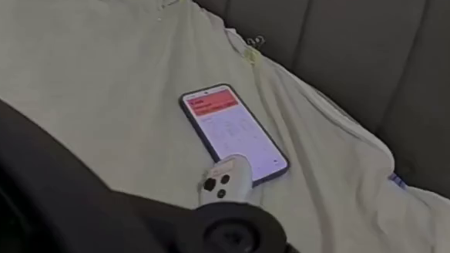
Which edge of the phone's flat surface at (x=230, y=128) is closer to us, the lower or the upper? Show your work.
Normal (right, down, forward): [0.25, -0.70, -0.67]
Result: Lower

